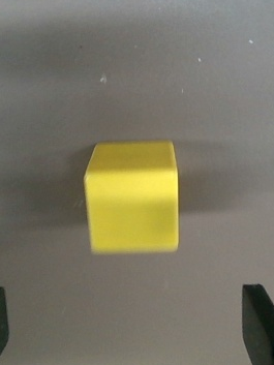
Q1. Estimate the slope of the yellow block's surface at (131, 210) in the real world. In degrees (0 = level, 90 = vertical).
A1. 3 degrees

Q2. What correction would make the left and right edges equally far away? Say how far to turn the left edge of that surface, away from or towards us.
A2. Turn it 4 degrees towards us

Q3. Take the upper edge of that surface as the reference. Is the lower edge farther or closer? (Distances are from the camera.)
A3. Farther

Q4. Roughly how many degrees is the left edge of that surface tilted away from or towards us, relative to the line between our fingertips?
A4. 2 degrees away from us

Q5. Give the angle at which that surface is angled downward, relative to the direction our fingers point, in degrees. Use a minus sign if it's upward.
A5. 11

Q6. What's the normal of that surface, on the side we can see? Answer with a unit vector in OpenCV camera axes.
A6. x=-0.06, y=0.38, z=-0.92

